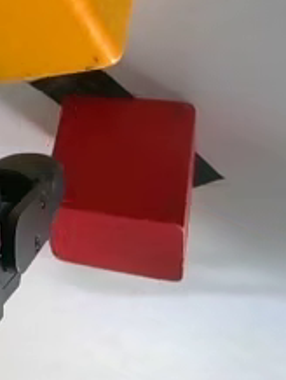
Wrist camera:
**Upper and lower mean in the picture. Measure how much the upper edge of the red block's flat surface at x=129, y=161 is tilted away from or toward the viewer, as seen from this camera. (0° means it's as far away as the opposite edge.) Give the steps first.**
Normal (right, down, forward): [-0.01, -0.49, -0.87]
Result: away by 31°

